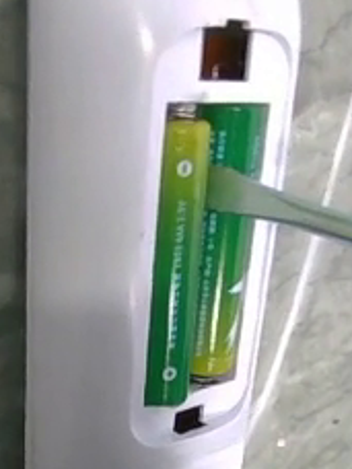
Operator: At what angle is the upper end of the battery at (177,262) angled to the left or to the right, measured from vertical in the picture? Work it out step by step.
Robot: Ends: upper (191,105); lower (164,407)
Result: Right by 5 deg.
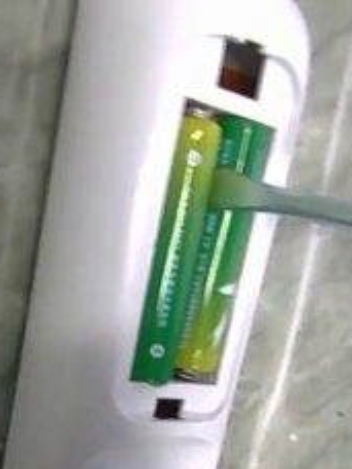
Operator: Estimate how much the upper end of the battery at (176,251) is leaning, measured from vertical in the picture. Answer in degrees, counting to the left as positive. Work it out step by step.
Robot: Ends: upper (204,106); lower (151,384)
Result: -11
